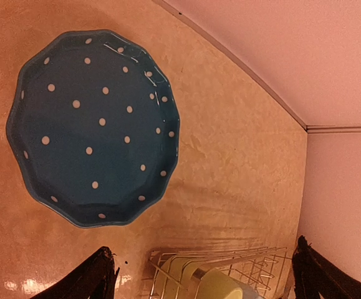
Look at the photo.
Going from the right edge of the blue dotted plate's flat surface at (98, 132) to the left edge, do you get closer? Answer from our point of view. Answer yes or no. yes
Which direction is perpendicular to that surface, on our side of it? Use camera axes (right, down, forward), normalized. x=0.74, y=-0.03, z=-0.67
